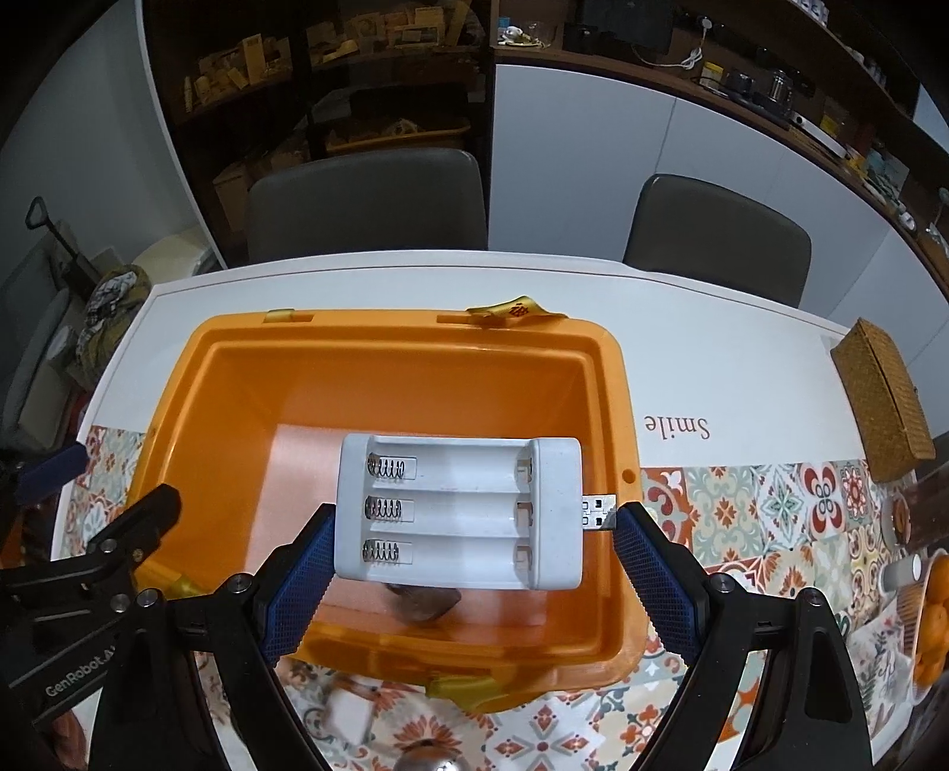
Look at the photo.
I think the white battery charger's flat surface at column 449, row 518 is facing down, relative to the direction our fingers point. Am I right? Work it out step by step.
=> Normal (right, down, forward): x=0.03, y=-0.43, z=-0.90
Fingers: x=0.01, y=-0.19, z=0.98
Result: No.
